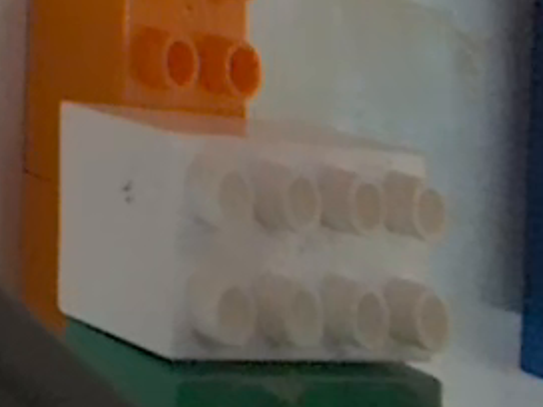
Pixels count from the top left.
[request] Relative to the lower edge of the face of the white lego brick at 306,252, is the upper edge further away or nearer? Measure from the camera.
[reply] nearer
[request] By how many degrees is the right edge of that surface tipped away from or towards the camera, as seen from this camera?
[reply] 50 deg away from the camera
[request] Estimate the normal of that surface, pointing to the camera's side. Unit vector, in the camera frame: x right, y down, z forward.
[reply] x=0.75, y=0.13, z=-0.65
